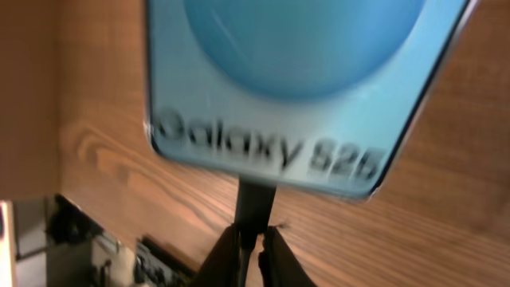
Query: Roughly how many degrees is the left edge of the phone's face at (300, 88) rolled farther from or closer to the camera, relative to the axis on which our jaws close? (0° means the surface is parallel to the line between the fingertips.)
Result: 7 degrees farther from the camera
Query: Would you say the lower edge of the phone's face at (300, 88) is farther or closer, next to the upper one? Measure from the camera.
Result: Farther
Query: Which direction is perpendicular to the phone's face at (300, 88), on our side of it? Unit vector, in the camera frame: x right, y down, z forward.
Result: x=-0.13, y=0.41, z=-0.90
